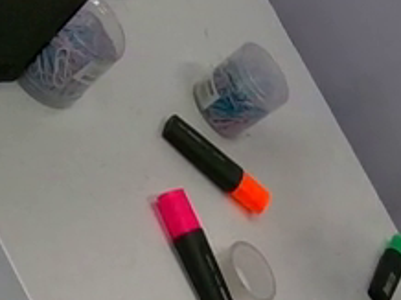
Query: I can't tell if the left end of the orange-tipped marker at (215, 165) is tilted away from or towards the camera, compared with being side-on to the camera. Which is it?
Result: towards the camera
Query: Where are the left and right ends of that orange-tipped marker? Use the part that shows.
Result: (166, 123) and (264, 207)
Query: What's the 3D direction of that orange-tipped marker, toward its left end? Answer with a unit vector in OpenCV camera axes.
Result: (-0.72, -0.61, -0.32)
